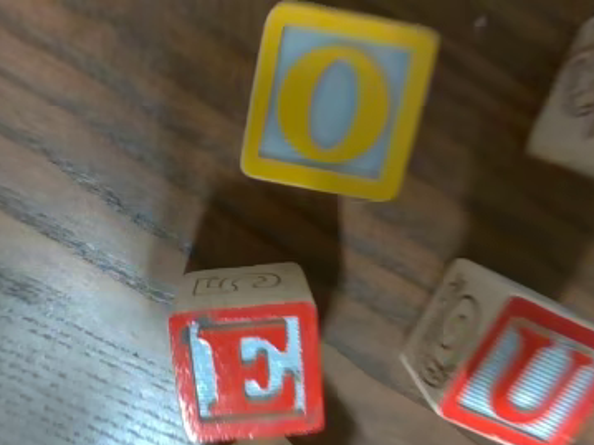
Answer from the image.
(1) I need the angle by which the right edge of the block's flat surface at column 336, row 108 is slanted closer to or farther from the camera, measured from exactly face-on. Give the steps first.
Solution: Normal (right, down, forward): x=0.08, y=0.18, z=-0.98
Result: farther from the camera by 8 degrees
